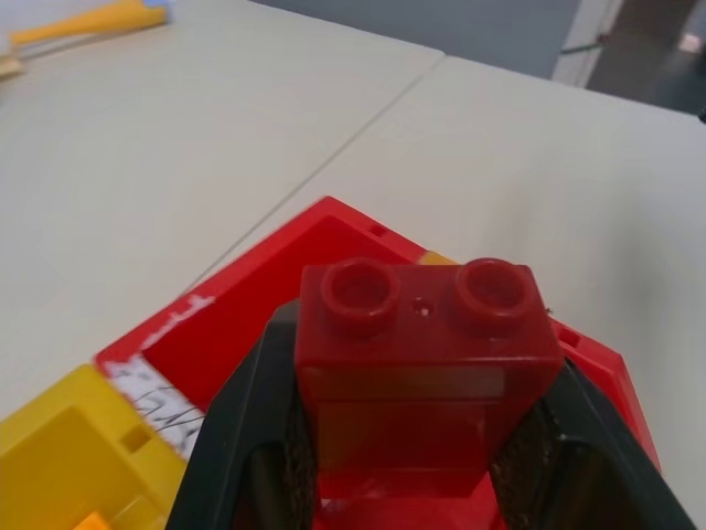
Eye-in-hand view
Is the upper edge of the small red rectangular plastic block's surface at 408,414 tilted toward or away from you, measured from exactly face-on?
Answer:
Toward me
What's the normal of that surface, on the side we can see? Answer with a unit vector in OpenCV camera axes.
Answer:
(0.01, 0.61, -0.79)
